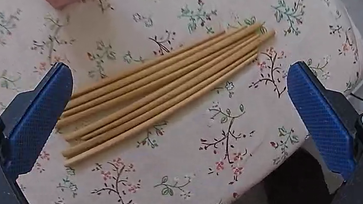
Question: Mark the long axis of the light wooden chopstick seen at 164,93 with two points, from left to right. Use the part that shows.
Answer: 66,142 and 258,35

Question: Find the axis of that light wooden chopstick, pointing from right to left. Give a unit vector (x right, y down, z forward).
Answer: [-0.86, 0.51, -0.05]

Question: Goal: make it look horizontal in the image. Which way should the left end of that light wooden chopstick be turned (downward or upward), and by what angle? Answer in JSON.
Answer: {"turn": "up", "degrees": 29}

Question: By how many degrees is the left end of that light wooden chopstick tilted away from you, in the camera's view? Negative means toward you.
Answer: -1

